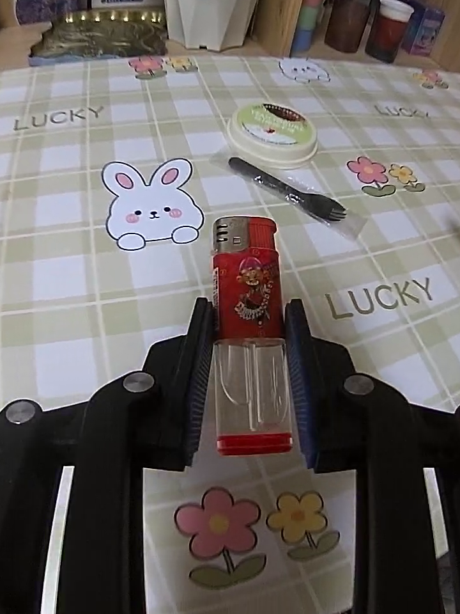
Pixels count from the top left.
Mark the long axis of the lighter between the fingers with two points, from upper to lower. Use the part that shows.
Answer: 243,216 and 256,454
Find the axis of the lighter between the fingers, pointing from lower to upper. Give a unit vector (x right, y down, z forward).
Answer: [-0.04, -0.96, 0.27]
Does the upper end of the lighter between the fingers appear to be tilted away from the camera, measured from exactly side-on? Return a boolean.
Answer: true
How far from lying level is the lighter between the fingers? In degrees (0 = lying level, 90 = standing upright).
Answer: 14 deg
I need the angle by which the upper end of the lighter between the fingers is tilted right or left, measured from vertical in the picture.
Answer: left by 3 deg
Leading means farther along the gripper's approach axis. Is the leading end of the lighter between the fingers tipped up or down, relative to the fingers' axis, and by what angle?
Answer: up by 44 deg
